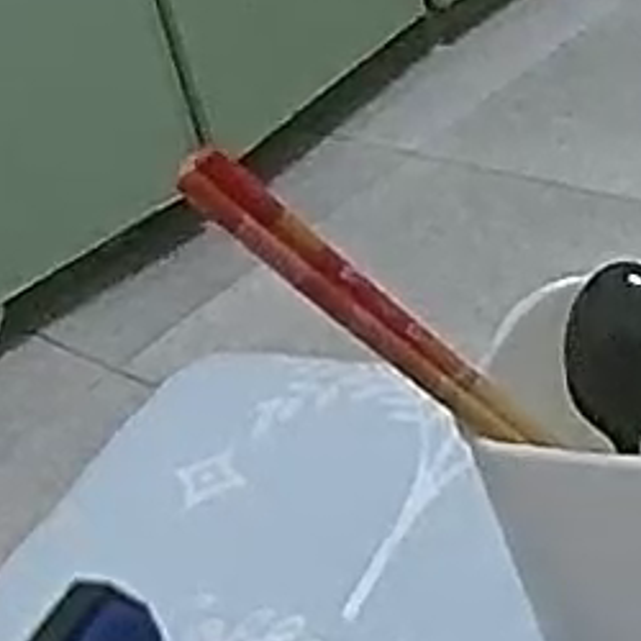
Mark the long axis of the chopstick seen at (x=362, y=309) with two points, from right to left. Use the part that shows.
(x=539, y=454) and (x=188, y=159)
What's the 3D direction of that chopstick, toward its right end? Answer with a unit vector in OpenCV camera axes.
(0.69, 0.56, 0.46)
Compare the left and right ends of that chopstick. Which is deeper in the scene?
Right
